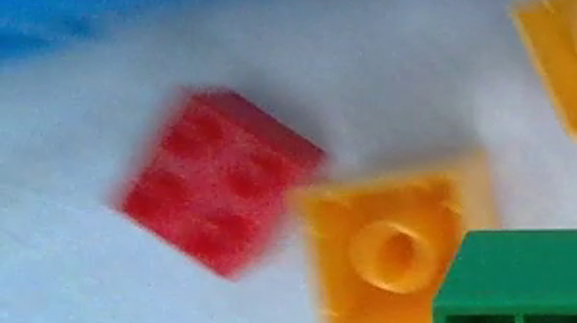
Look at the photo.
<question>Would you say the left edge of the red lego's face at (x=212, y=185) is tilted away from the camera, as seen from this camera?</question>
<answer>Yes</answer>
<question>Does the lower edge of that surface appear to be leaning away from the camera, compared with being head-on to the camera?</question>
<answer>Yes</answer>
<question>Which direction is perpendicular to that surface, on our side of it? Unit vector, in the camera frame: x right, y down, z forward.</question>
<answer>(-0.30, 0.15, -0.94)</answer>
